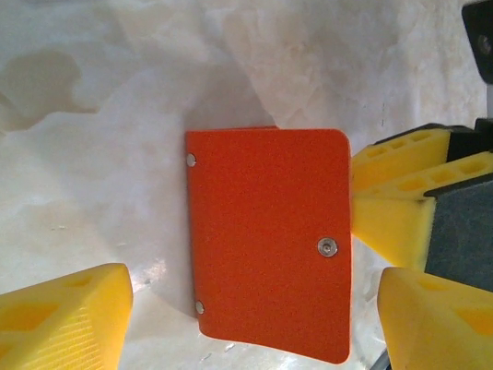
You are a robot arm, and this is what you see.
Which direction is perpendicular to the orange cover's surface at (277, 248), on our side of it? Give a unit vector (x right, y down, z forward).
[-0.43, 0.20, -0.88]
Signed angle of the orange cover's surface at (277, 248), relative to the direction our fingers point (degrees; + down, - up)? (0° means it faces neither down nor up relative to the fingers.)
-18
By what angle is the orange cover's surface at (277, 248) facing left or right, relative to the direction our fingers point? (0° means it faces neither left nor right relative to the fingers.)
left by 25°
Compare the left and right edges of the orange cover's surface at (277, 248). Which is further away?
the left edge
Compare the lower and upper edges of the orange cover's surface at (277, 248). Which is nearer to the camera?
the upper edge
